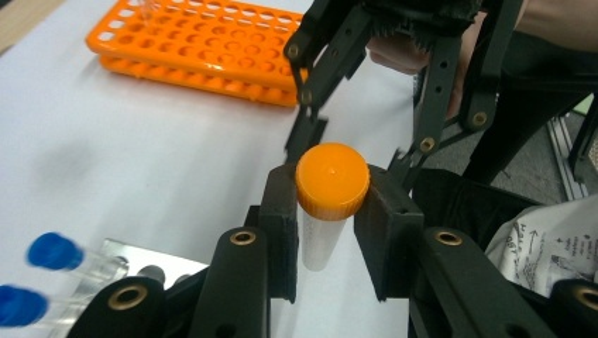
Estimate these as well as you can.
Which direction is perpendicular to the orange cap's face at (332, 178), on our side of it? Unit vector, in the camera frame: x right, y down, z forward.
x=0.03, y=-0.57, z=-0.82
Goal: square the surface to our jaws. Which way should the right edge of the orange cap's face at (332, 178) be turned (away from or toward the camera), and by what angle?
turn it 2 degrees toward the camera
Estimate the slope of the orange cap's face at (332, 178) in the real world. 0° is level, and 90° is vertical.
5 degrees
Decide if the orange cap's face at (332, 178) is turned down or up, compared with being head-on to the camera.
up
